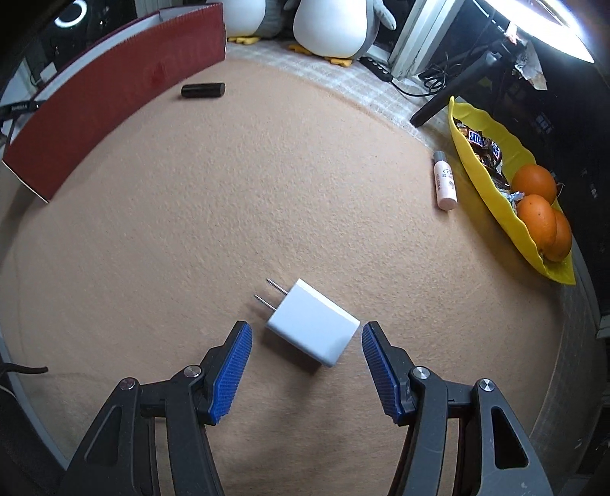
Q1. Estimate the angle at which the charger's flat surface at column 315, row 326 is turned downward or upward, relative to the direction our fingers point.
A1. 31° upward

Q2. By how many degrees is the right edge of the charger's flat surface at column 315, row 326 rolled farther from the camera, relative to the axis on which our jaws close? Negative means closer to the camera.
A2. 8

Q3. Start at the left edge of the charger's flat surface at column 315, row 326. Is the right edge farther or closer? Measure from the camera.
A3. farther

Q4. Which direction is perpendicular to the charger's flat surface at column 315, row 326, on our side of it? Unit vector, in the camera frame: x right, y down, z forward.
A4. x=0.14, y=-0.34, z=-0.93

